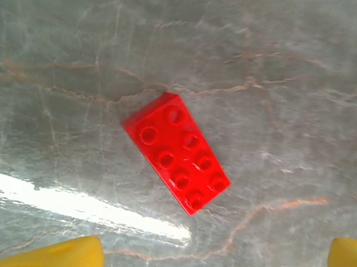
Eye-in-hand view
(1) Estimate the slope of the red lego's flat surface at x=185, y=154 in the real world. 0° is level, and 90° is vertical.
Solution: 1 degree.
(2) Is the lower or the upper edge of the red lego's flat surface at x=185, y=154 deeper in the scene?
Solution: Lower.
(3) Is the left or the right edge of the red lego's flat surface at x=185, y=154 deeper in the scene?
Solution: Right.
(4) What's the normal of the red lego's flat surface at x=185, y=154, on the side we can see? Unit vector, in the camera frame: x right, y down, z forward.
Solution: (0.32, 0.18, -0.93)
